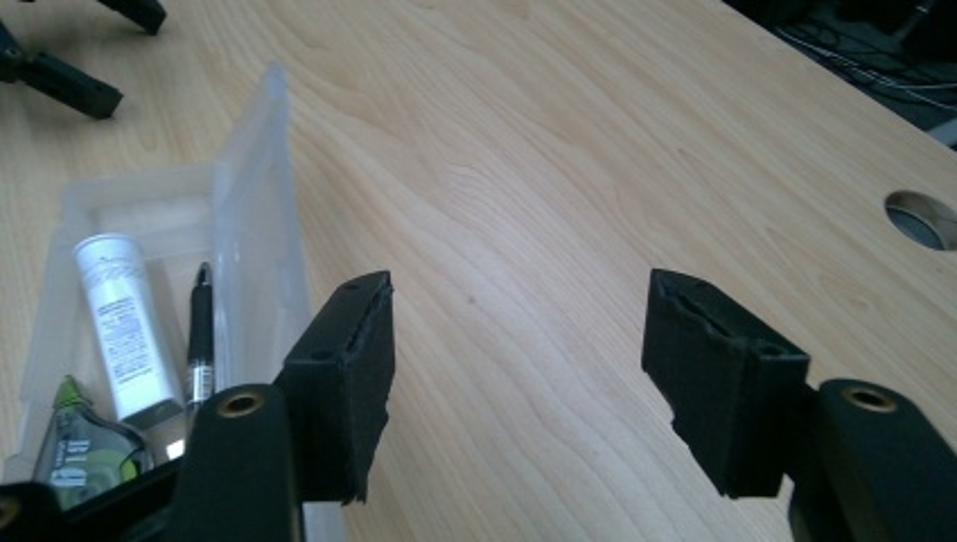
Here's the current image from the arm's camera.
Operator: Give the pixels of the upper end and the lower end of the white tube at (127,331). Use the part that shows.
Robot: (98,235) and (155,425)
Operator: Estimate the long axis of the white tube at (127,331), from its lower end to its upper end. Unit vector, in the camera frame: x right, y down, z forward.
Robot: x=-0.51, y=-0.78, z=0.36
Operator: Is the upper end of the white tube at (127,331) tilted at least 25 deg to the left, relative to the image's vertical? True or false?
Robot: False.
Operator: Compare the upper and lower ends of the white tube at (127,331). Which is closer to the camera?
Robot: The lower end.
